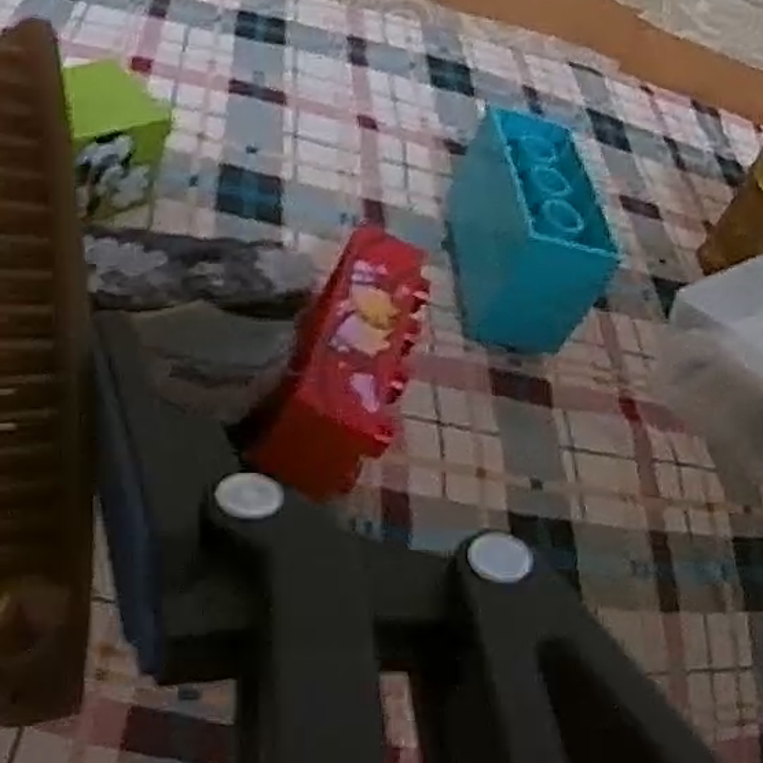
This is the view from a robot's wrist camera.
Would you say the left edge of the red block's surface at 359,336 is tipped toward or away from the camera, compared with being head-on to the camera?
toward the camera
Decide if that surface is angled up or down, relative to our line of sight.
up
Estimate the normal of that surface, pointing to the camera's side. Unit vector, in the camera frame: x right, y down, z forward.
[0.43, -0.59, -0.68]
